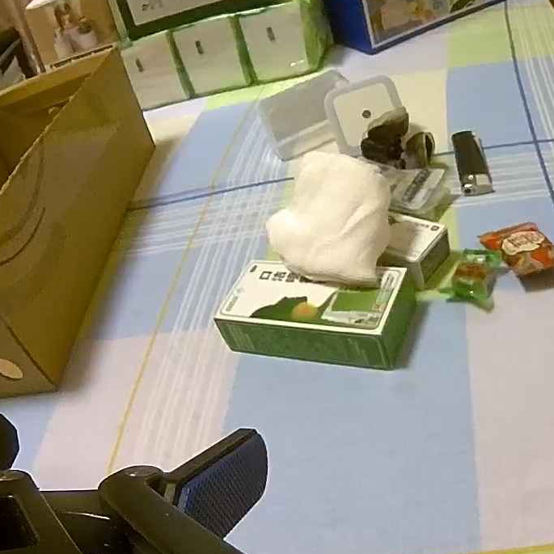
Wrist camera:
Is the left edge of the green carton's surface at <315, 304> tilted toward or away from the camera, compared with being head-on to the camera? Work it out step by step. Normal (right, down, forward): (-0.31, -0.72, -0.62)
Result: away
